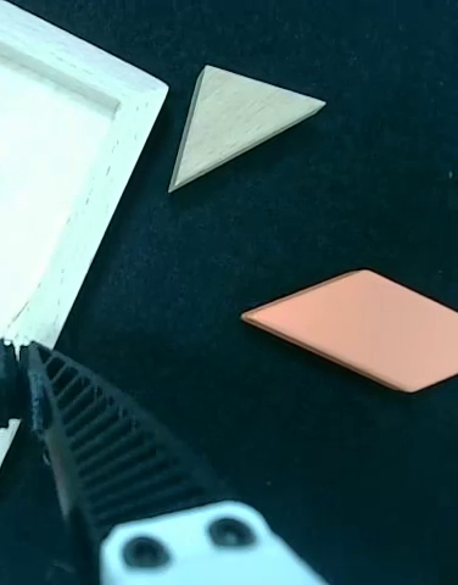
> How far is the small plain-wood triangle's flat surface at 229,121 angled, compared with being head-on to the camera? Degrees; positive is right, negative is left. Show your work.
Normal (right, down, forward): [0.30, -0.03, -0.95]
Result: 18
